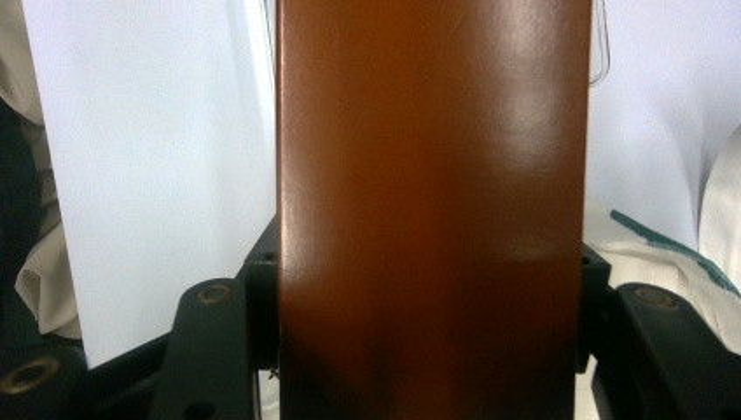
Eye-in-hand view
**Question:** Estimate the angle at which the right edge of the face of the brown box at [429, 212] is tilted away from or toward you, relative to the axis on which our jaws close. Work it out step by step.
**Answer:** Normal (right, down, forward): x=-0.02, y=0.10, z=-0.99
Line between the fingertips: x=1.00, y=0.01, z=0.01
Result: 1° toward

